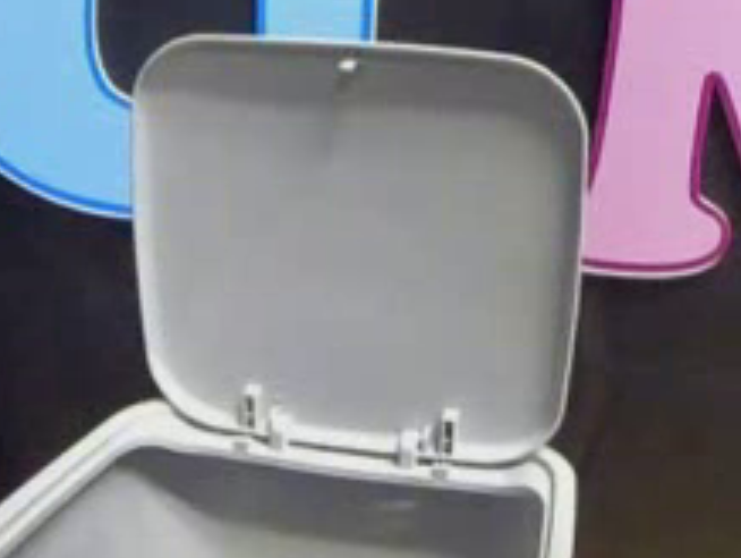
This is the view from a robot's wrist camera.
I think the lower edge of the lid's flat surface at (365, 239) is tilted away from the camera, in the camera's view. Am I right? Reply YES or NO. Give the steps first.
Normal (right, down, forward): (-0.17, 0.35, -0.92)
Result: YES
